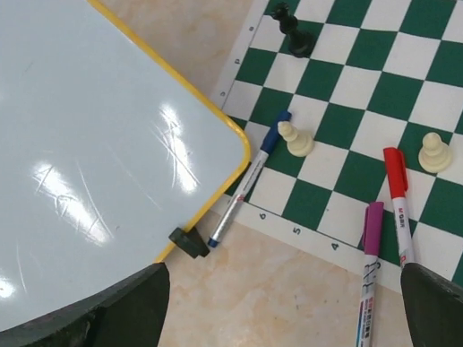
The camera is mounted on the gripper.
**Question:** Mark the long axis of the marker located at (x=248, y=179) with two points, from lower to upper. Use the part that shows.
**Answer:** (x=211, y=247) and (x=287, y=110)

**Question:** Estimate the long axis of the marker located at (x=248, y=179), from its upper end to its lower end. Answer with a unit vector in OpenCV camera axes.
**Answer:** x=-0.48, y=0.87, z=0.04

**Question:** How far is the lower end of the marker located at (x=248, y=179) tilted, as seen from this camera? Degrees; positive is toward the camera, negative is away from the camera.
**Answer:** -2

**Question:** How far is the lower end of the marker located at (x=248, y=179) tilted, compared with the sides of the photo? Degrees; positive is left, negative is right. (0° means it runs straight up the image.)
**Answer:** 29

